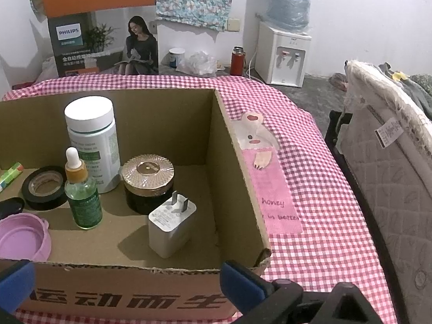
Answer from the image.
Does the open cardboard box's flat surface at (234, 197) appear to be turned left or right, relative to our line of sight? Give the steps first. Normal (right, down, forward): x=-0.98, y=-0.01, z=-0.21
Result: Left
